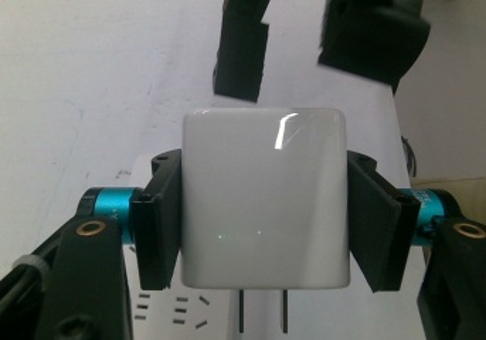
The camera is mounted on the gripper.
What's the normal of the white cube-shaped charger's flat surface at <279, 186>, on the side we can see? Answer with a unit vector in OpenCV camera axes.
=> [0.02, -0.06, -1.00]
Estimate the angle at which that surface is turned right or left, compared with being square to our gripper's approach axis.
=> Left by 1 deg.
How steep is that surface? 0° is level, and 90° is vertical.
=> 24 deg.
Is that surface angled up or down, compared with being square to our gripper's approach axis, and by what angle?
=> Up by 21 deg.
